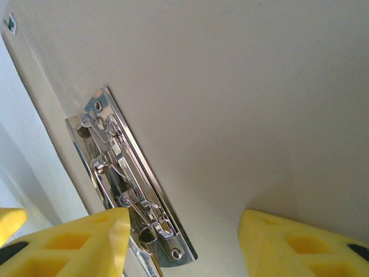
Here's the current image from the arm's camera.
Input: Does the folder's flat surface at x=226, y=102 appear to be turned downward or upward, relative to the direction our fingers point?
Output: up
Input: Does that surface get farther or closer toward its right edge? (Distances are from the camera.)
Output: closer
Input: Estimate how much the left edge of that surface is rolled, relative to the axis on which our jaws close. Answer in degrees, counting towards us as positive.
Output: -34
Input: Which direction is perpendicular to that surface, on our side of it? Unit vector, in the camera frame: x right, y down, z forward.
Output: [-0.57, 0.22, -0.79]
